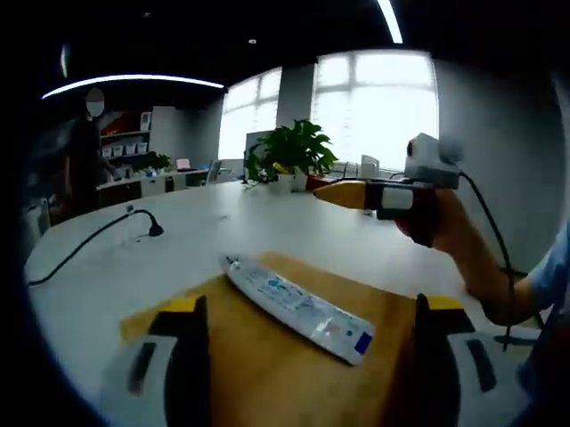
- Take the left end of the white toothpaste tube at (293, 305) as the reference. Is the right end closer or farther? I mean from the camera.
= Closer.
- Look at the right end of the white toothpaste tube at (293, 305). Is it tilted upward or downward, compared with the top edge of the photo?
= Down.
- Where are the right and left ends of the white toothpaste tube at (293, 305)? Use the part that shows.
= (370, 347) and (223, 254)
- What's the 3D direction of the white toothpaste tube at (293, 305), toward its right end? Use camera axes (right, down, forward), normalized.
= x=0.75, y=0.30, z=-0.59
